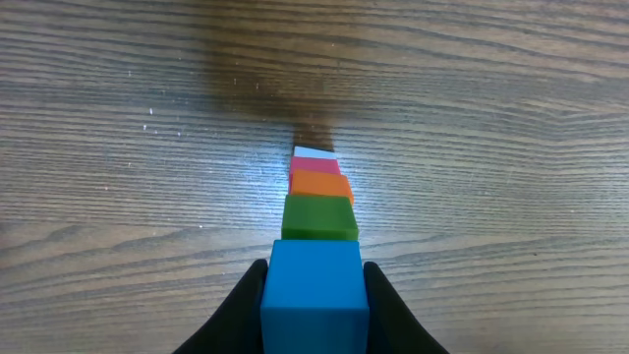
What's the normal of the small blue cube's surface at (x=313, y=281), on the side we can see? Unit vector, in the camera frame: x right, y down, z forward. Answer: [0.01, -0.89, -0.45]
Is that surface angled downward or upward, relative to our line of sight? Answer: Up
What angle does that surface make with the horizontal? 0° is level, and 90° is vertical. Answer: 84 degrees
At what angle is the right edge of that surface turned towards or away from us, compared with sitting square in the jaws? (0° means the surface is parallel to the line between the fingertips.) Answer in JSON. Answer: {"direction": "towards", "degrees": 1}
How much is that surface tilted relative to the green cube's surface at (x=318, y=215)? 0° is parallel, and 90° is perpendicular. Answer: 3 degrees
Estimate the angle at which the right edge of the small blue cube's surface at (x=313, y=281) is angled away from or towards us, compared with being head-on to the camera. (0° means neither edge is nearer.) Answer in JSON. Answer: {"direction": "away", "degrees": 1}
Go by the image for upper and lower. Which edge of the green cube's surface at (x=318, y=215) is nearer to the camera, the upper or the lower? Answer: Lower
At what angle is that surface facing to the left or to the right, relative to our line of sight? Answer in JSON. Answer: {"direction": "right", "degrees": 3}
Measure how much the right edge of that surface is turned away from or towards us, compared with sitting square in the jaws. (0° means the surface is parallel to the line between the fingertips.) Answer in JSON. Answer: {"direction": "none", "degrees": 0}
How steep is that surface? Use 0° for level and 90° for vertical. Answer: 87 degrees
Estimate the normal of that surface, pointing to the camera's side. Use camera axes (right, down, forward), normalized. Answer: [0.02, -0.92, -0.40]
